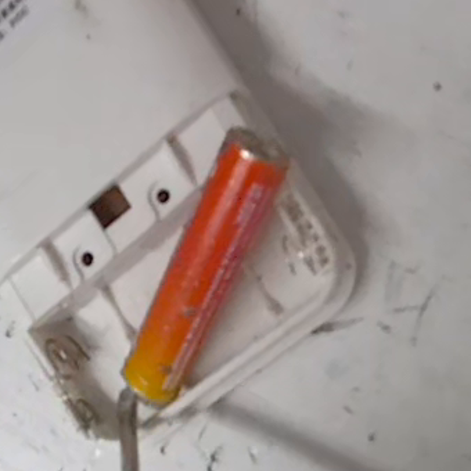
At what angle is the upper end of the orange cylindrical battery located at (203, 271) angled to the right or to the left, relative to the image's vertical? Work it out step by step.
Ends: upper (264, 138); lower (144, 400)
Result: 25° to the right
